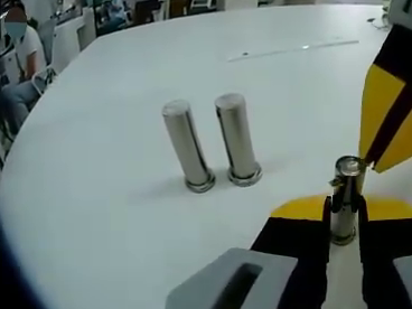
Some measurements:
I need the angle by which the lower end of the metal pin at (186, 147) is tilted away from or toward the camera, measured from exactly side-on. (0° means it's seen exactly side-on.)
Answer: Away by 37 degrees.
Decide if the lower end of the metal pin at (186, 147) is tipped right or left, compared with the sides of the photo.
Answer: Right.
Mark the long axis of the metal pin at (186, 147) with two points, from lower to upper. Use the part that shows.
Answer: (203, 192) and (174, 100)
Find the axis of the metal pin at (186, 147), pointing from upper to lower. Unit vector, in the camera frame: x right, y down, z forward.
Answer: x=0.21, y=0.76, z=0.62
